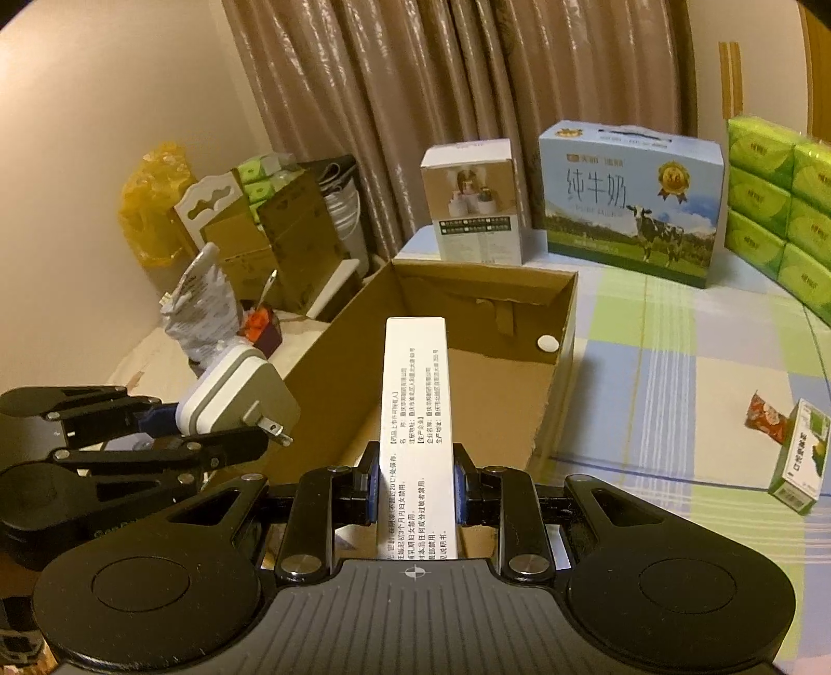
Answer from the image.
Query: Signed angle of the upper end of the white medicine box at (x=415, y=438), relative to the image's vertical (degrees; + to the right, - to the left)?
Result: 0
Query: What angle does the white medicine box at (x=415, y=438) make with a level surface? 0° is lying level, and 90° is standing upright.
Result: 10 deg
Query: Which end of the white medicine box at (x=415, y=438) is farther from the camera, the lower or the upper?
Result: upper
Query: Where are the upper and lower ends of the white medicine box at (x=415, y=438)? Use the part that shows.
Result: (x=415, y=316) and (x=416, y=560)
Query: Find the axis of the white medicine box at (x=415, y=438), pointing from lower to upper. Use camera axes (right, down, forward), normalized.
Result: [-0.01, -0.78, 0.63]
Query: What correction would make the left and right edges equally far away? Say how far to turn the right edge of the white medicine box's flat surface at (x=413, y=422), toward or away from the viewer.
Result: turn it 2 deg away from the viewer
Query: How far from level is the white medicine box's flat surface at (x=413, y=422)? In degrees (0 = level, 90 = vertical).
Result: 15 deg
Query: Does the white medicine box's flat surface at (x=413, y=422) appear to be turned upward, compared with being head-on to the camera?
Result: yes
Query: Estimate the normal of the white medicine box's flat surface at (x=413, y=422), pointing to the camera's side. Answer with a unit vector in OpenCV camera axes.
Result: [-0.02, -0.63, -0.77]
